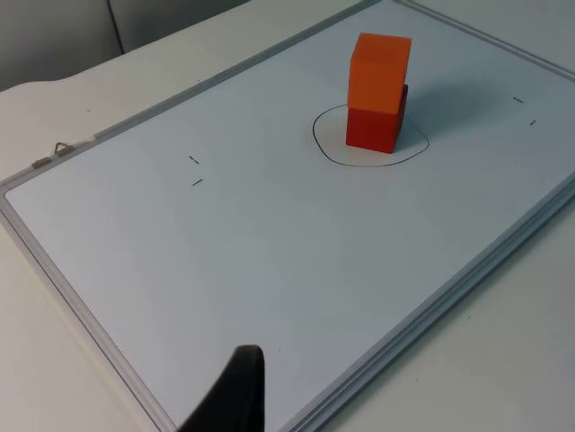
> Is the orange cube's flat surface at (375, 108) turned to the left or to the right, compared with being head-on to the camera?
Left.
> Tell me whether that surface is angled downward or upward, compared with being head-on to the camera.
Down.
